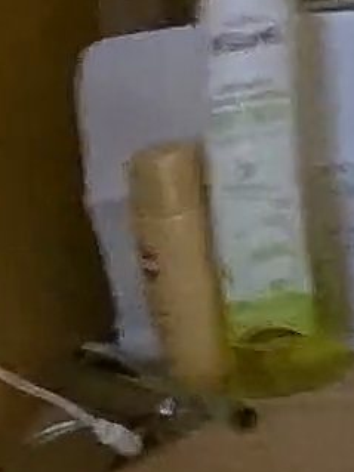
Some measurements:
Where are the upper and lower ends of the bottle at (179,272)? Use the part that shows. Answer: (160,144) and (205,399)
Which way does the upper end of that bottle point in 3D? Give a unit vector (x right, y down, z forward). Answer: (-0.23, -0.95, -0.19)
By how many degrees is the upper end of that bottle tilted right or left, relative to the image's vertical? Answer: left by 10°
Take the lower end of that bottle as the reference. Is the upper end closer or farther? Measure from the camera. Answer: closer
